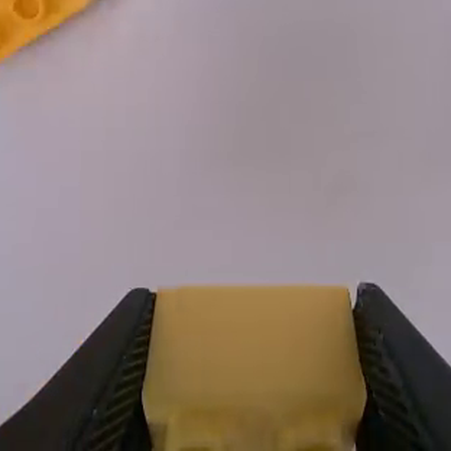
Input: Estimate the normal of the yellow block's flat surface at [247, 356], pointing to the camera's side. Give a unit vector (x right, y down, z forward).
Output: x=-0.02, y=-0.56, z=-0.83
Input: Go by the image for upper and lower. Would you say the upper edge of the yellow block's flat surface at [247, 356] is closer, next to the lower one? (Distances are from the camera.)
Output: No
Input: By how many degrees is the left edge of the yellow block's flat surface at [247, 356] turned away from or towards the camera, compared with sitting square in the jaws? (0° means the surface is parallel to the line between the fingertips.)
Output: Towards the camera by 2 degrees
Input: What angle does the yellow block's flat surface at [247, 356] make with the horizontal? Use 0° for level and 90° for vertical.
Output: 64 degrees
